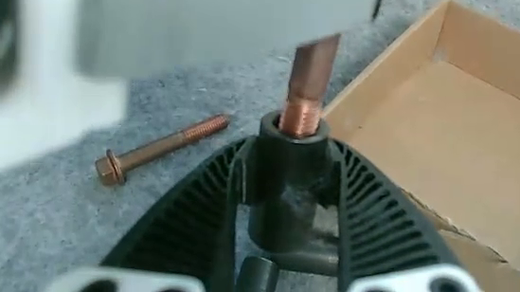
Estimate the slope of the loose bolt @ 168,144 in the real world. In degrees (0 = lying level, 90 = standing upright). 5°.
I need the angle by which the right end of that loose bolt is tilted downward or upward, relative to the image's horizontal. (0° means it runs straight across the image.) Upward by 24°.
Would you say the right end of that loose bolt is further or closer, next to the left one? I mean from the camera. Further.
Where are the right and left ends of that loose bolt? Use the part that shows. 231,116 and 98,175
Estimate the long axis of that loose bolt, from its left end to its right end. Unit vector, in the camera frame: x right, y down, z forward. x=0.81, y=-0.40, z=0.42
